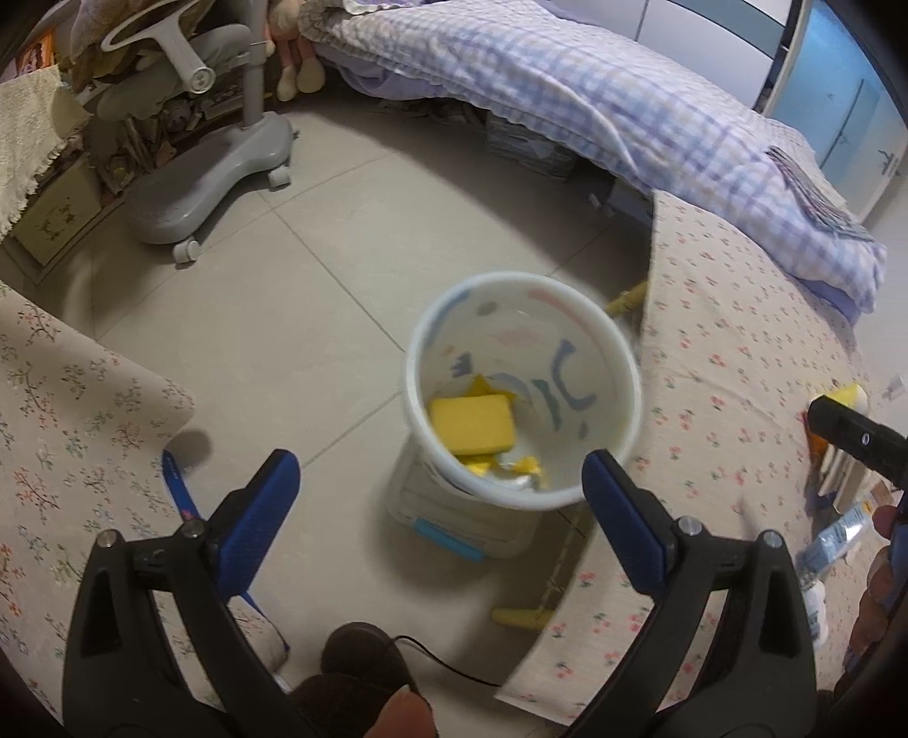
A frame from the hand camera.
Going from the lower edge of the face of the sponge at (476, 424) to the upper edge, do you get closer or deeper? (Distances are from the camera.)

deeper

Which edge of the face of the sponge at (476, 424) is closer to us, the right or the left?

the left edge

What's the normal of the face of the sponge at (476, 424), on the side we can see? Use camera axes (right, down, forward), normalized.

x=0.13, y=-0.45, z=-0.88

